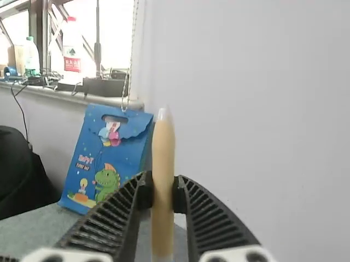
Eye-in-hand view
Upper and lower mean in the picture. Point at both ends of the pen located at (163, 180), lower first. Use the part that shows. (162, 261) and (164, 108)
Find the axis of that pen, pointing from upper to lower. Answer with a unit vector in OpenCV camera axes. (-0.02, 0.99, 0.12)
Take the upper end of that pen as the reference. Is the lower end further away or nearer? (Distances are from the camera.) further away
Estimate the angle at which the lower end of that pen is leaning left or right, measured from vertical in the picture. left by 1 deg
